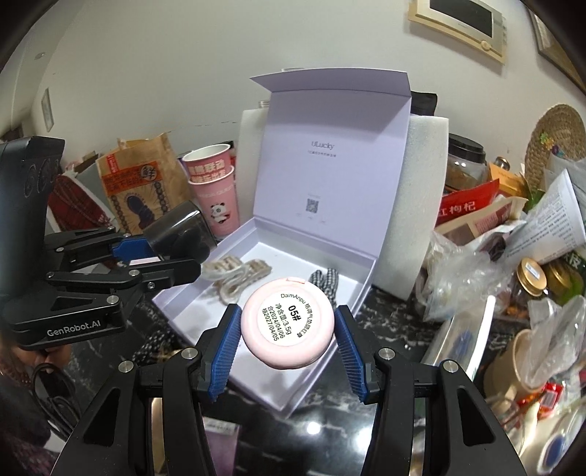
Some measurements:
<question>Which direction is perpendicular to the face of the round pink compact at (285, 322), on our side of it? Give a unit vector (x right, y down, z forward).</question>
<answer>[-0.12, -0.61, -0.78]</answer>
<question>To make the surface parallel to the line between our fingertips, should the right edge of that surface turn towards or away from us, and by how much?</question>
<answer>turn it 8 deg away from us</answer>
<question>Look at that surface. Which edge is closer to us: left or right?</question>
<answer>right</answer>
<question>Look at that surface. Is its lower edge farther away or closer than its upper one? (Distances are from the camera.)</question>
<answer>closer</answer>
